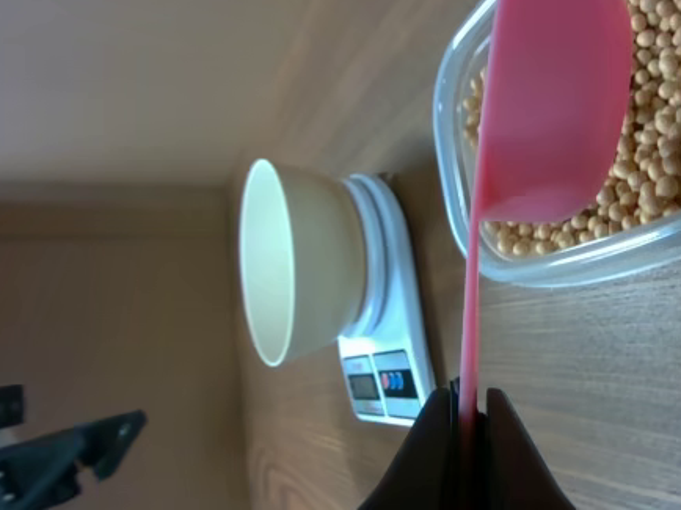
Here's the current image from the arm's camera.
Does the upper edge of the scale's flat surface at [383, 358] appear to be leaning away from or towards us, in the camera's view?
towards
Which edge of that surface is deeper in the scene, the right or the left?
left
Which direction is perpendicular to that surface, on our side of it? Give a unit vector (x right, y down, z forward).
[-0.91, 0.16, -0.37]
